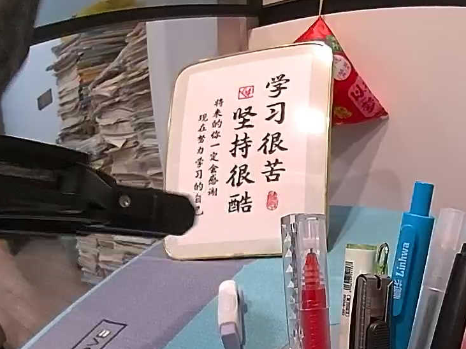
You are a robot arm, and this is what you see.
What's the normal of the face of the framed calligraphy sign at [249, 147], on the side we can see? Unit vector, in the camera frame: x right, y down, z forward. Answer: (-0.41, -0.19, -0.89)
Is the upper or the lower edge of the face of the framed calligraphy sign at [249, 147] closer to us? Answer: lower
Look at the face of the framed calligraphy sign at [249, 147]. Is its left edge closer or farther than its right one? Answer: farther
